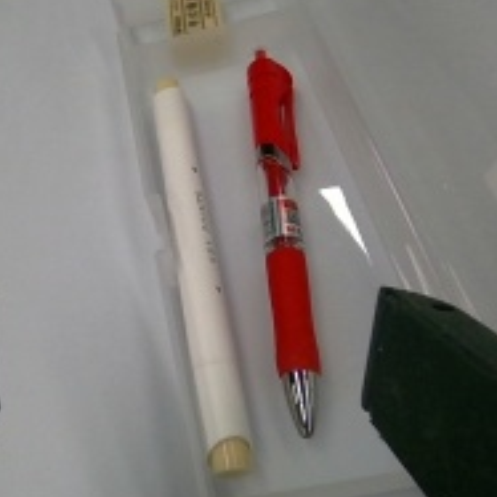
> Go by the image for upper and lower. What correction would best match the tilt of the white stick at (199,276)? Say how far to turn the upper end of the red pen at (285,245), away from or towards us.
0°
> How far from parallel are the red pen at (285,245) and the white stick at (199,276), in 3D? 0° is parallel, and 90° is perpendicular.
8°
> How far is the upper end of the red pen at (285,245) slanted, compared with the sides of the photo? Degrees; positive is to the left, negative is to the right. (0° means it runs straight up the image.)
6
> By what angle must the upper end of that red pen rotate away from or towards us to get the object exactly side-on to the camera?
Turn it towards us by 37°
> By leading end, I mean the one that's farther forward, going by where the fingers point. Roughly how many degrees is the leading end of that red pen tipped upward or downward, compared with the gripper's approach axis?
Up by 42°
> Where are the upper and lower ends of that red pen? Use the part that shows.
(263,50) and (305,437)
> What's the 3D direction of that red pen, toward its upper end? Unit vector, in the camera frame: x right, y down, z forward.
x=-0.06, y=-0.83, z=0.55
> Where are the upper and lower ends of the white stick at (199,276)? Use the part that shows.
(166,80) and (233,474)
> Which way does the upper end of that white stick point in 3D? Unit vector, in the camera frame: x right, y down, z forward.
x=-0.19, y=-0.81, z=0.56
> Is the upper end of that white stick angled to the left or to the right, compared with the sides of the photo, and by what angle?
Left by 10°
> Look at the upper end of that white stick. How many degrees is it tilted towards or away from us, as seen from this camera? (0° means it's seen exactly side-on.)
Away by 37°
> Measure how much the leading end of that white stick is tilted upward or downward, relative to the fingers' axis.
Up by 39°
